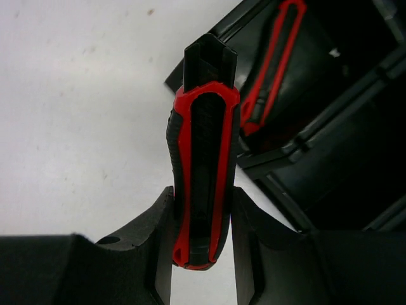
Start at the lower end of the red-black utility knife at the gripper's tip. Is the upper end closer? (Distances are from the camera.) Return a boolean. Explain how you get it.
Ends: upper [210, 34]; lower [201, 270]
Axis, lower to upper (right, down, forward): x=0.03, y=-0.88, z=-0.47
Result: true
